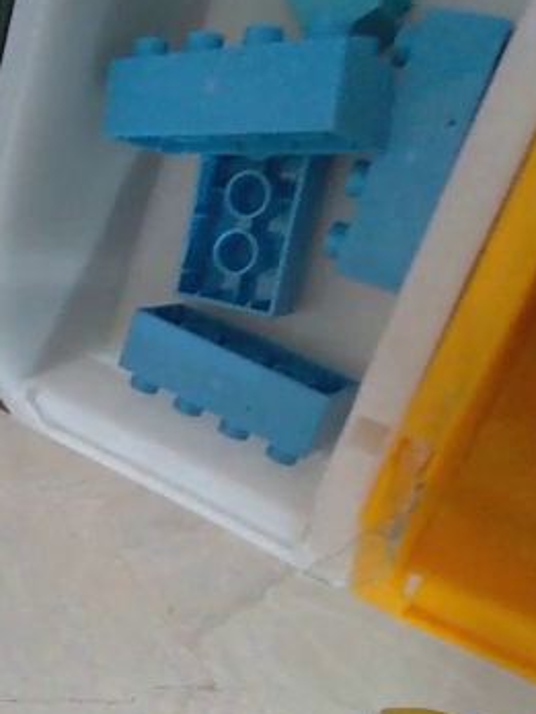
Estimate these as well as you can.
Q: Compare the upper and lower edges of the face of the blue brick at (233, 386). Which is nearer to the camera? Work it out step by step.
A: Normal (right, down, forward): [-0.34, 0.10, -0.94]
Result: the upper edge
